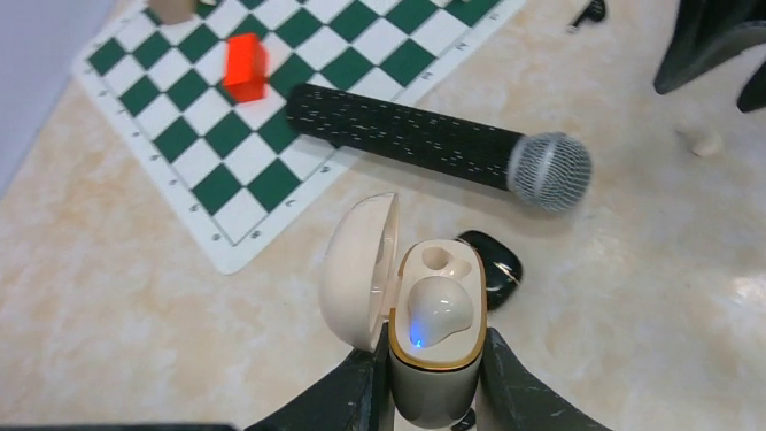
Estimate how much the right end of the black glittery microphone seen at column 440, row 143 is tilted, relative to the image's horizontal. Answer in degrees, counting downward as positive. 15
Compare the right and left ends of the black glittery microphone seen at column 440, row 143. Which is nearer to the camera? right
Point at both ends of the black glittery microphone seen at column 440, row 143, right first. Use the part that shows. column 588, row 183 and column 287, row 102
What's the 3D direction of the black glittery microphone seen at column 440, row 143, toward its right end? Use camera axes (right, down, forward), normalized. [0.82, 0.28, -0.50]
